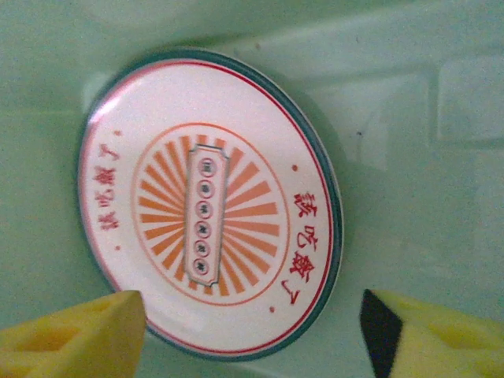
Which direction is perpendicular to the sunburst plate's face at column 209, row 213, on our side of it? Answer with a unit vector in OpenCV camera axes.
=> x=-0.41, y=0.21, z=-0.89
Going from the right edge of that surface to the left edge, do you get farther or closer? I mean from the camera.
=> Farther.
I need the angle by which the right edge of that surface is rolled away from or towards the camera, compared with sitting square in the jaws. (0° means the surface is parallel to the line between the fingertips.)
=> 25 degrees towards.
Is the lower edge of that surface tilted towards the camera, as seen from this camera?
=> No.
